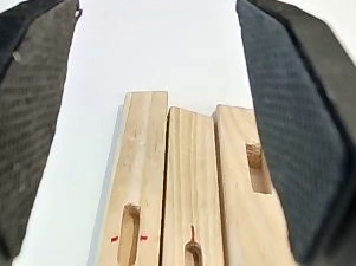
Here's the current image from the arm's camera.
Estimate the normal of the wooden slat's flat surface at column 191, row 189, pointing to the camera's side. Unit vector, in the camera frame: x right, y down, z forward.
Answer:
(0.14, -0.58, -0.80)
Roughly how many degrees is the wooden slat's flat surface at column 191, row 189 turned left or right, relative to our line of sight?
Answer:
right by 10°
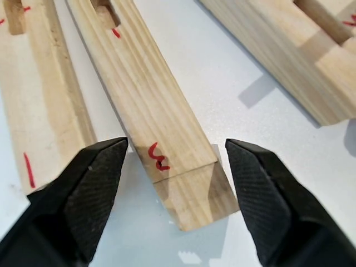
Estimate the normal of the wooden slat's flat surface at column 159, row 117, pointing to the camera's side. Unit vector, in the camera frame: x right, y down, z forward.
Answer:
(0.04, -0.19, -0.98)
